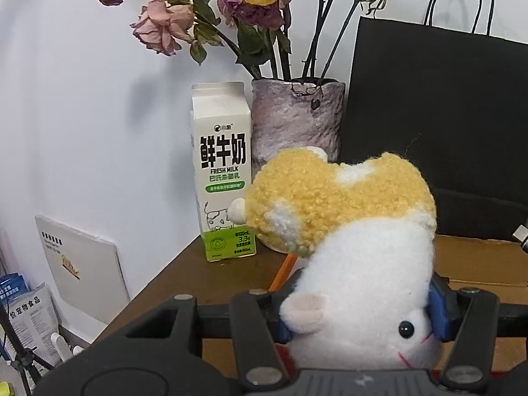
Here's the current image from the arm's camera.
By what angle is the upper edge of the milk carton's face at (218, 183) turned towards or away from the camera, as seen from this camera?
towards by 18°
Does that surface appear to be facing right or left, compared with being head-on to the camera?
right
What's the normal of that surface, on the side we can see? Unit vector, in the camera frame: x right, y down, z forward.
(0.26, 0.35, -0.90)
